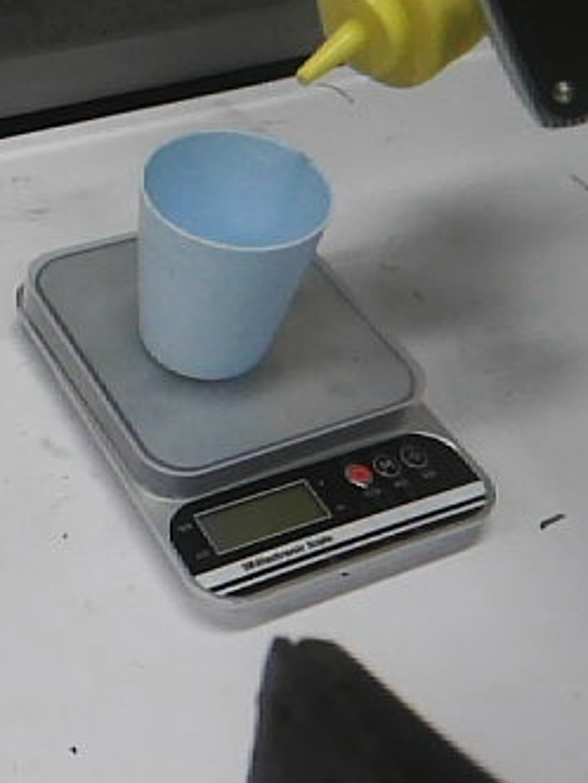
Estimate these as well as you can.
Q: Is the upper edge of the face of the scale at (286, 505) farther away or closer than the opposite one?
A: Farther away
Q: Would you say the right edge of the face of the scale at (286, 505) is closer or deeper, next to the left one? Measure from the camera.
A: Deeper
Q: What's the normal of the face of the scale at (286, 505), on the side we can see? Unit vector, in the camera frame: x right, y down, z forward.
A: [0.28, -0.62, -0.73]
